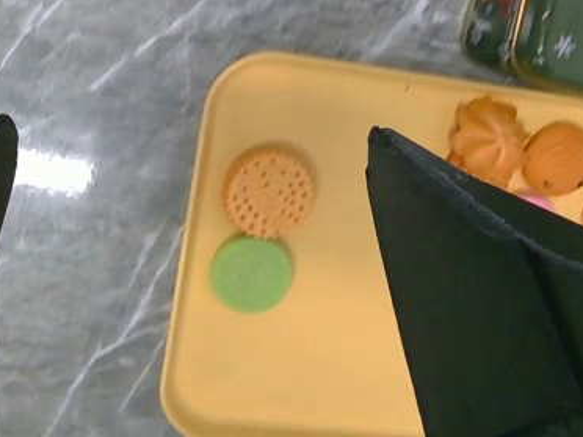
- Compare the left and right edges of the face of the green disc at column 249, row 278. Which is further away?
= the right edge
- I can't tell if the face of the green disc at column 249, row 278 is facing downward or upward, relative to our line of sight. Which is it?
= downward
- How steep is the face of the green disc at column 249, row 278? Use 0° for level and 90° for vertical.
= 1°
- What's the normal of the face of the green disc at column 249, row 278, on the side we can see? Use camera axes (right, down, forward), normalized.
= (0.20, 0.38, -0.90)
